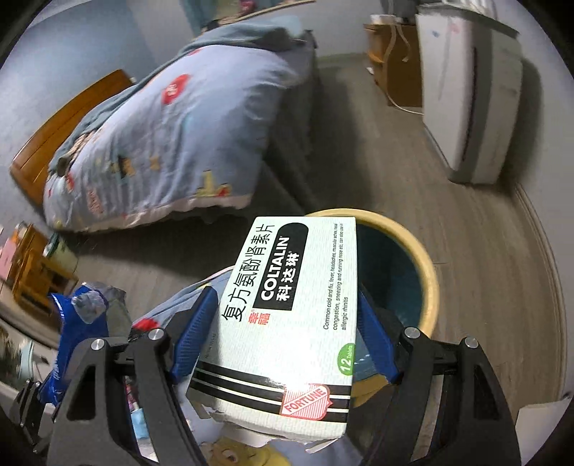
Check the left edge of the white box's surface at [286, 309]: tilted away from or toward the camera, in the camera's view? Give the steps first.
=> Normal (right, down, forward): [-0.13, -0.76, -0.64]
Result: away
